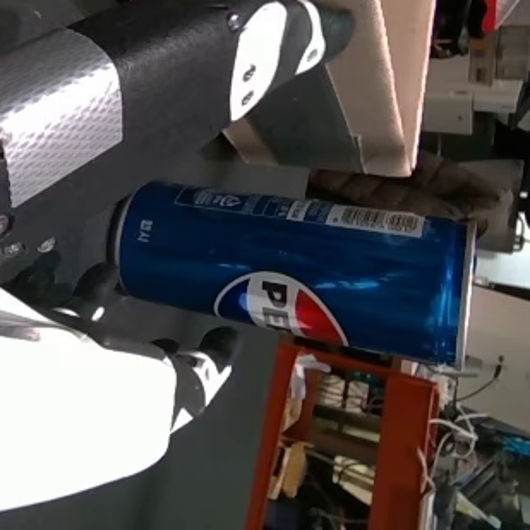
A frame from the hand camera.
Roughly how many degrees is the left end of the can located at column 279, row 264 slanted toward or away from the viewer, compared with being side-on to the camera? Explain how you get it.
Ends: left column 113, row 231; right column 469, row 301
Axis, right to left (right, down, forward): x=-0.95, y=-0.17, z=0.25
Result: 14° away from the viewer
